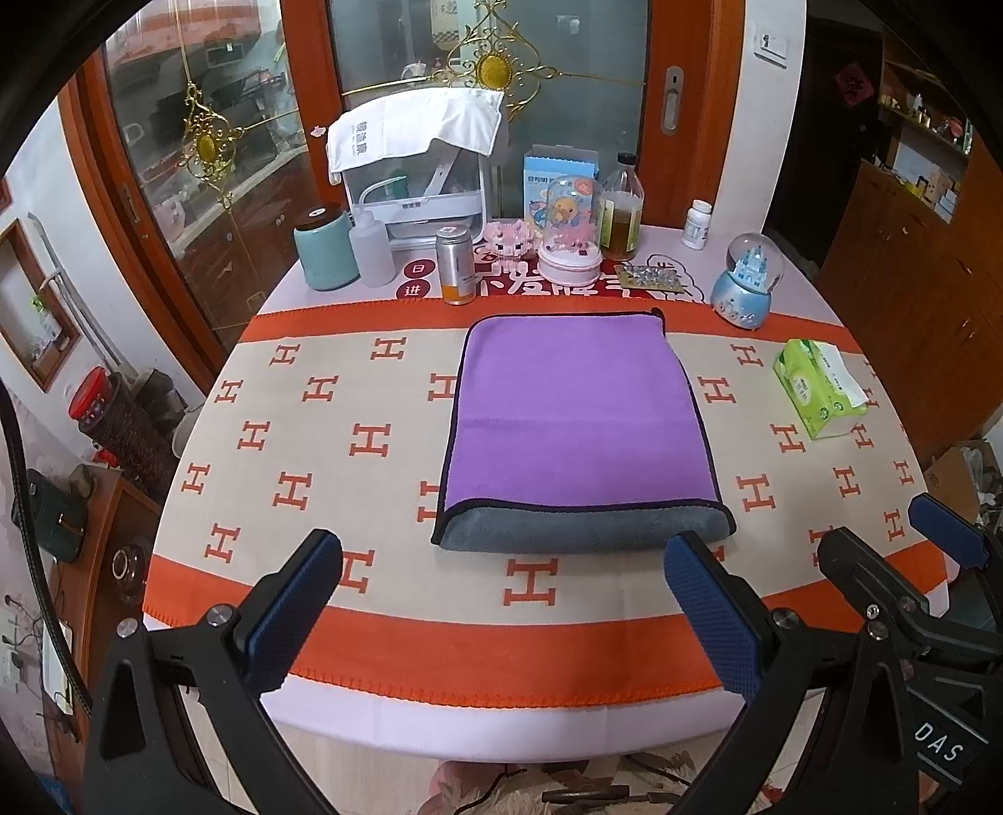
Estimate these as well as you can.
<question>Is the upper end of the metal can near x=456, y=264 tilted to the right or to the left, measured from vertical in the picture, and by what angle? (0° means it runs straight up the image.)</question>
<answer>left by 6°</answer>
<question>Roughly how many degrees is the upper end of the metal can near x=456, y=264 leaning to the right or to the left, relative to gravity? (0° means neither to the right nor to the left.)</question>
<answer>right by 1°</answer>
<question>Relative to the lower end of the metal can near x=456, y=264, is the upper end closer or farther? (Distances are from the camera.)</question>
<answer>closer</answer>
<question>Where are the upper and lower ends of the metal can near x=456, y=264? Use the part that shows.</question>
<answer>x=452, y=224 and x=460, y=304</answer>
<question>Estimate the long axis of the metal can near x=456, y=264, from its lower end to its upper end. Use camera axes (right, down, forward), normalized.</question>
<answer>(-0.03, -0.71, -0.71)</answer>
